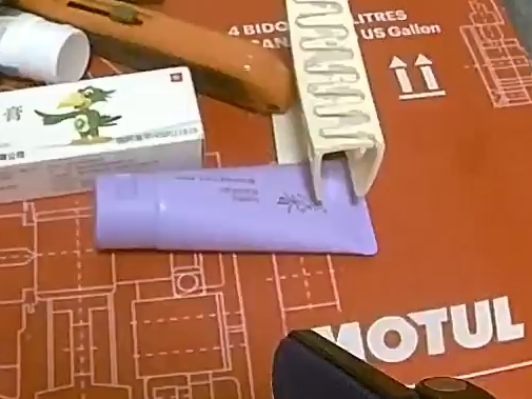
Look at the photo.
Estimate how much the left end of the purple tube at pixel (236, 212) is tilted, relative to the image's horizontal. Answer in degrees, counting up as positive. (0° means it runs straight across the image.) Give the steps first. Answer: Ends: left (94, 209); right (377, 214)
Result: 1
